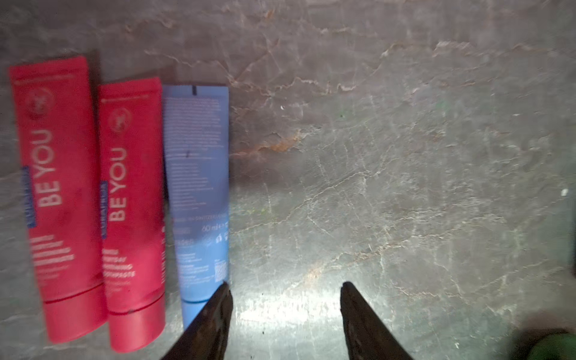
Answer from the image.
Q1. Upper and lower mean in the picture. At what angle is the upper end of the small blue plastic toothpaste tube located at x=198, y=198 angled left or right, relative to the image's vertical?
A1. Left by 3°.

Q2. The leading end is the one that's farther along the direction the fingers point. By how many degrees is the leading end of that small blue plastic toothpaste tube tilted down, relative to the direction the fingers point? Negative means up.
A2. -58

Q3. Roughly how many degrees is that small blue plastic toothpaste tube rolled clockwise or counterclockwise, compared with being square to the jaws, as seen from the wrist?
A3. Counterclockwise by 6°.

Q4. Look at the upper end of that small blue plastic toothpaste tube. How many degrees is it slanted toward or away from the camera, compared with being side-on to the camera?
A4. Away from the camera by 2°.

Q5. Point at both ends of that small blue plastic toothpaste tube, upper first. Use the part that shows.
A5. x=192, y=82 and x=205, y=322

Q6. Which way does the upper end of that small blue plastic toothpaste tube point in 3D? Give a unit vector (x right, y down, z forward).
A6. (-0.09, -0.99, 0.08)

